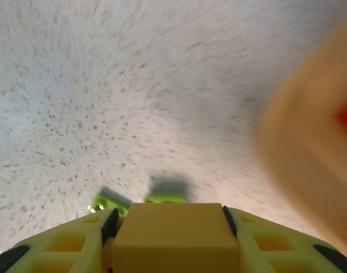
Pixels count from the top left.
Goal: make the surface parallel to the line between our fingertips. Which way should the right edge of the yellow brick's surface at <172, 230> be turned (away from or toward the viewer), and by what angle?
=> Turn it toward the viewer by 2°
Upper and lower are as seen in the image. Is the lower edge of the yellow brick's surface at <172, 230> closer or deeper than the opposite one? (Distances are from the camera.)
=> Closer
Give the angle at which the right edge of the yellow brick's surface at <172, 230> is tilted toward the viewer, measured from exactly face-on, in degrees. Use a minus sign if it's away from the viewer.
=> -3
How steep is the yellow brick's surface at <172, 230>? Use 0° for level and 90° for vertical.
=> 78°
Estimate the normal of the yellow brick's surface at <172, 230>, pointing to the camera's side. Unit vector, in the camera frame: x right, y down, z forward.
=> x=0.02, y=-0.98, z=-0.20
